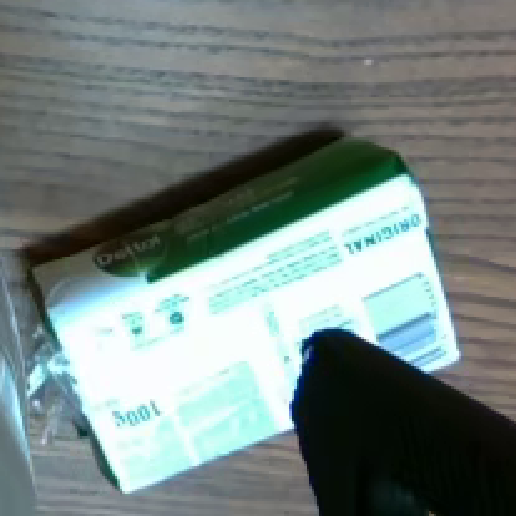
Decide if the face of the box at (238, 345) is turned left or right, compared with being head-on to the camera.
Right.
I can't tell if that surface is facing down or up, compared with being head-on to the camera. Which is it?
Down.
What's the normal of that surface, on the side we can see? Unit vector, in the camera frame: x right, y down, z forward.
(0.40, 0.44, -0.80)
